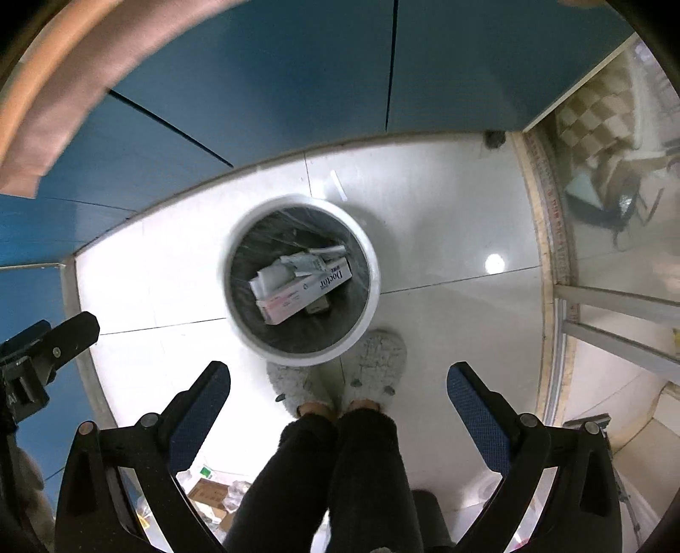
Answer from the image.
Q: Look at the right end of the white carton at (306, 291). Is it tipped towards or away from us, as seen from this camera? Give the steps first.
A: Ends: right (350, 265); left (263, 317)
Axis, left to right (right, down, forward): x=0.67, y=-0.40, z=0.63
Result: Away
